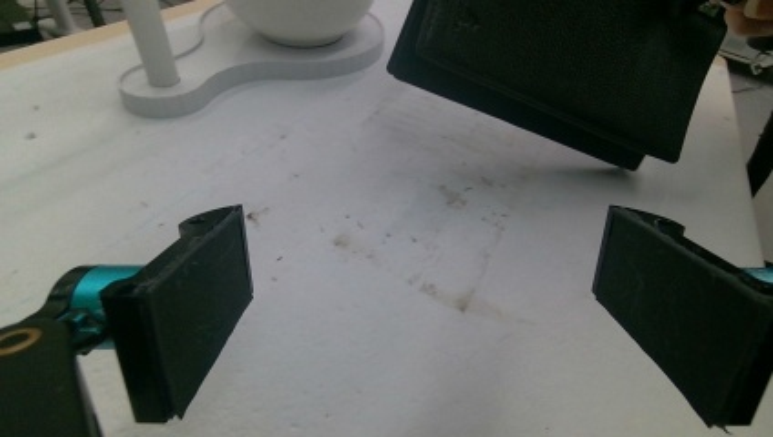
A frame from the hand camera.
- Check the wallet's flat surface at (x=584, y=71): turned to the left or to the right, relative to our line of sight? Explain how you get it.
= Normal (right, down, forward): [0.16, 0.26, -0.95]
Result: To the right.
